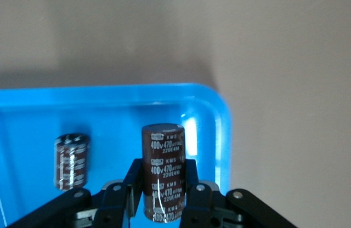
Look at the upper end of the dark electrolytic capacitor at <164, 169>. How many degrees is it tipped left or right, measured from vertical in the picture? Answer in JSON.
{"direction": "none", "degrees": 0}
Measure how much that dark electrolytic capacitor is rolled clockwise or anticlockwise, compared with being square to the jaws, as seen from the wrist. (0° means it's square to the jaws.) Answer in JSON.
{"direction": "clockwise", "degrees": 2}
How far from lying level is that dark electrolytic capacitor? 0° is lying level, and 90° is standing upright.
8 degrees
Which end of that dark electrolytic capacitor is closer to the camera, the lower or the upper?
upper
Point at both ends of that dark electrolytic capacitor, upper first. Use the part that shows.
<164, 123> and <164, 222>
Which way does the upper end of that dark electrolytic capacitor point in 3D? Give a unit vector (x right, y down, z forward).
[0.01, -0.99, -0.15]
